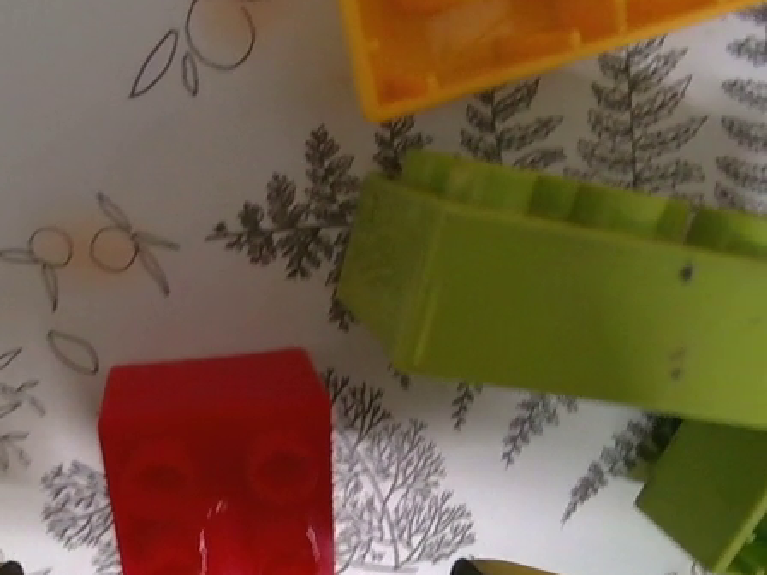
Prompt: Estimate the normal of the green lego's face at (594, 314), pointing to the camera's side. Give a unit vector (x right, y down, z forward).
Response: [0.28, 0.27, -0.92]

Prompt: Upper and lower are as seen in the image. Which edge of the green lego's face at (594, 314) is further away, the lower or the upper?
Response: the lower edge

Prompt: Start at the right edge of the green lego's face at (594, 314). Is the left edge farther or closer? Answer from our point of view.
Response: closer

